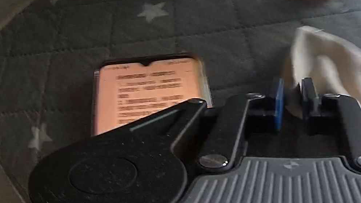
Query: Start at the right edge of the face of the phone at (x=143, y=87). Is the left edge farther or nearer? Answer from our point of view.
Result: Farther.
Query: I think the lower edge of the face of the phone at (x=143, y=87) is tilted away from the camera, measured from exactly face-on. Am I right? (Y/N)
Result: N
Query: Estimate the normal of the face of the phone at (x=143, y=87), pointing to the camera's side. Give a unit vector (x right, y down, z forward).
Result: x=-0.11, y=-0.48, z=-0.87
